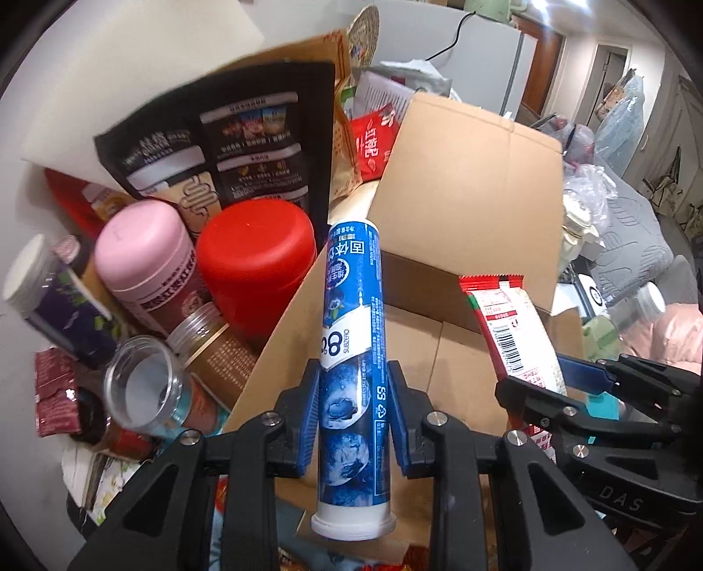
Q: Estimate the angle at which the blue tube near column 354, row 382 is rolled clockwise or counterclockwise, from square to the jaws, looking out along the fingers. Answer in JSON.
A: {"direction": "clockwise", "degrees": 2}
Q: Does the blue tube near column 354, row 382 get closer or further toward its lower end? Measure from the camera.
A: Closer.
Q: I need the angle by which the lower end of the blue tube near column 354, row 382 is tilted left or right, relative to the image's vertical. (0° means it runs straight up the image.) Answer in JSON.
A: {"direction": "left", "degrees": 1}
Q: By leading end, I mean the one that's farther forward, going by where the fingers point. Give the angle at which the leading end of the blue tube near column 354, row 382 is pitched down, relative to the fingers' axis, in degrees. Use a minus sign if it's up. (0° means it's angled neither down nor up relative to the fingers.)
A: -47
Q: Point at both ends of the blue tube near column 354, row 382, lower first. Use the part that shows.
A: column 350, row 540 and column 356, row 220
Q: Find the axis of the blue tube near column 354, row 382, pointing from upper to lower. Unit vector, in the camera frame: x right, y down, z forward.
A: x=-0.02, y=0.86, z=-0.50
